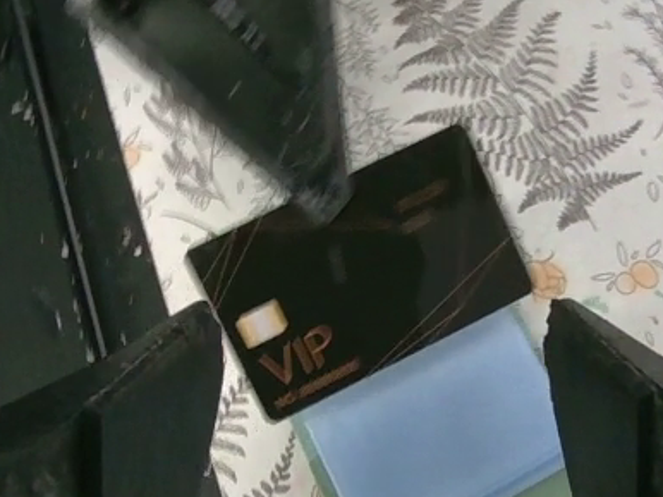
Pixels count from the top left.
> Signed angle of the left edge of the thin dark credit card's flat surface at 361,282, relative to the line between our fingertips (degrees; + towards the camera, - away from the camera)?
11
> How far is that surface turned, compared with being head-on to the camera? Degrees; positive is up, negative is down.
-8
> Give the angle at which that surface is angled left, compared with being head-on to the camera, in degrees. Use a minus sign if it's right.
-9
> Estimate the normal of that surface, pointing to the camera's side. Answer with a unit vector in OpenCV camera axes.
x=0.11, y=0.09, z=-0.99
